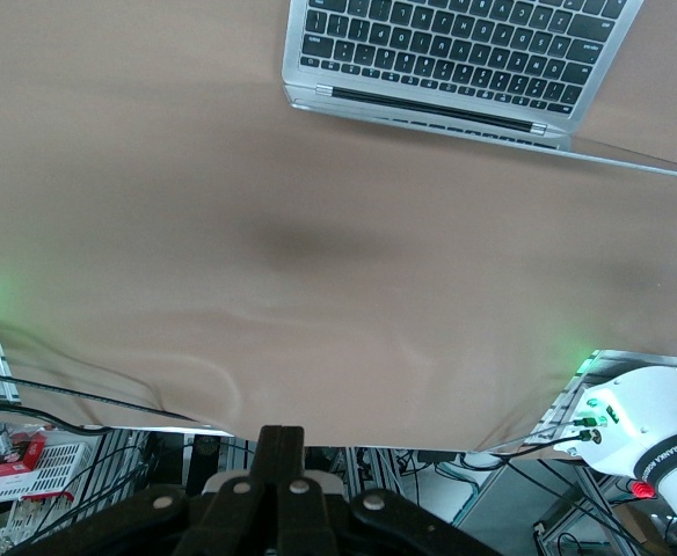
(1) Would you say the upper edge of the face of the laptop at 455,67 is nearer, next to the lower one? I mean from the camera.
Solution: yes
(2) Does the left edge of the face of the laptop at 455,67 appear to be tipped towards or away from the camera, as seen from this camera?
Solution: towards
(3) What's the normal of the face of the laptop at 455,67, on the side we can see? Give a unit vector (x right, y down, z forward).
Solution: (0.12, 0.58, -0.80)
